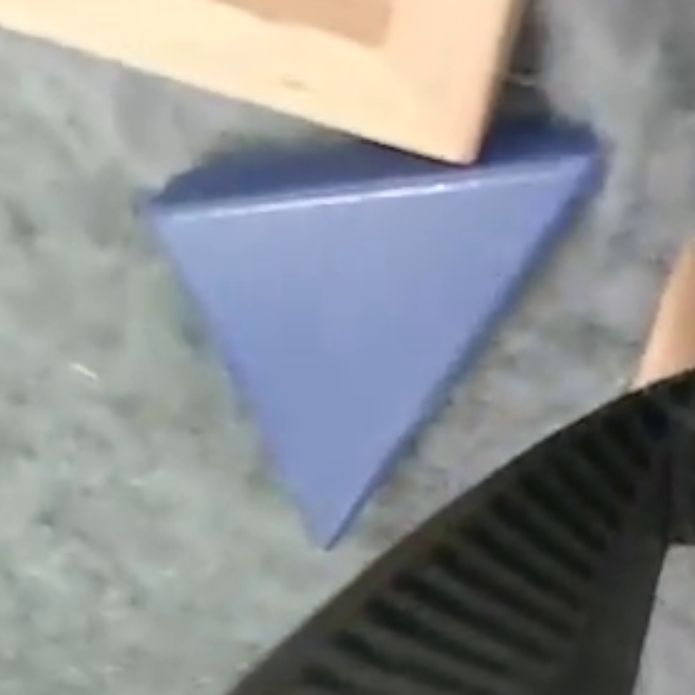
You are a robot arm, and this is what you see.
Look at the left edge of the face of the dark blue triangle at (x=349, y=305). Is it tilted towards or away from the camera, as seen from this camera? away
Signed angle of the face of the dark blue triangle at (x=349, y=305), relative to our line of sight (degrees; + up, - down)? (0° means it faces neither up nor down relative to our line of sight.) -38
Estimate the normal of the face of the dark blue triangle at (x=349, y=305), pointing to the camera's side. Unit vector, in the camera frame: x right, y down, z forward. x=-0.31, y=0.61, z=-0.73
